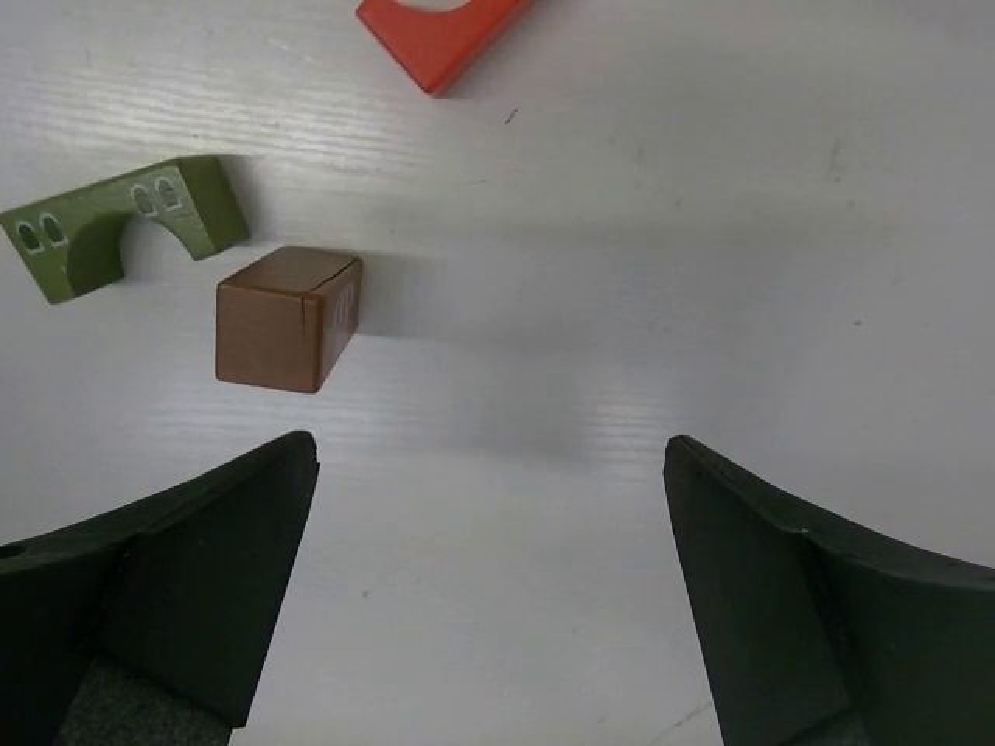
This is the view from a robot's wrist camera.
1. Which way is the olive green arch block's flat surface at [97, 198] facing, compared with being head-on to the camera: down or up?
down
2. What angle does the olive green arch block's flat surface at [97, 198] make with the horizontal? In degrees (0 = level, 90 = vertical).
0°
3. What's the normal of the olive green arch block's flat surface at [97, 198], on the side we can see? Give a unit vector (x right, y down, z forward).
(0.03, 0.37, -0.93)
